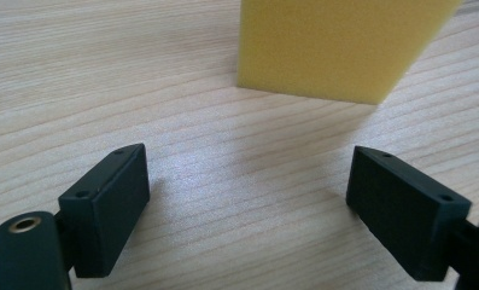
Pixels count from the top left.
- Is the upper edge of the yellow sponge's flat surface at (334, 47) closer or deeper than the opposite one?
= Closer
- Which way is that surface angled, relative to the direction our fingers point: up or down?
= Down
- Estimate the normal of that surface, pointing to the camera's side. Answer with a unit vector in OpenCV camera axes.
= (-0.13, 0.86, -0.49)
